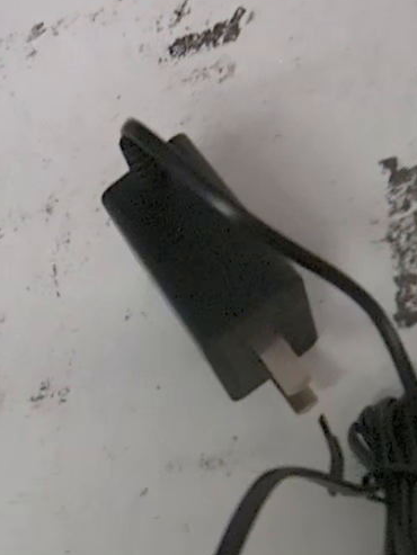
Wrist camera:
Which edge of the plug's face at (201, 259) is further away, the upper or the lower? upper
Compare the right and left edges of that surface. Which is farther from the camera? left
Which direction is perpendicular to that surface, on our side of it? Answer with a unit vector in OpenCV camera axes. x=-0.31, y=-0.43, z=-0.85
